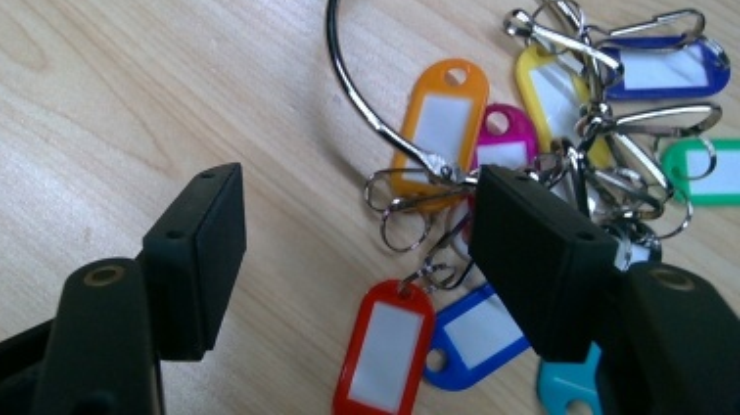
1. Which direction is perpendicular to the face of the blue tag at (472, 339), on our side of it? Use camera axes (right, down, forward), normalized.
[0.17, -0.07, -0.98]
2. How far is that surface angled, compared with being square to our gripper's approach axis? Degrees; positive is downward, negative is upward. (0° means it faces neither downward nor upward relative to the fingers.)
-26
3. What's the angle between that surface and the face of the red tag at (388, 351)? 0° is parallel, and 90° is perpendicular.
5°.
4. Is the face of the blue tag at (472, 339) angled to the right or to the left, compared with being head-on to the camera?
Right.
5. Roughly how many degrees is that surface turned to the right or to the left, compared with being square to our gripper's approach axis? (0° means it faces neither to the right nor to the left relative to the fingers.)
4° right.
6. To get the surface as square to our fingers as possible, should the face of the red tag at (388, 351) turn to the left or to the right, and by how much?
Turn it 2° right.
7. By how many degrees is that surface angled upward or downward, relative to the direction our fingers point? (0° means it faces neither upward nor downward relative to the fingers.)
25° up.
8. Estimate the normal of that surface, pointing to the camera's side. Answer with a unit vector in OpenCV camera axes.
[0.07, -0.07, -0.99]
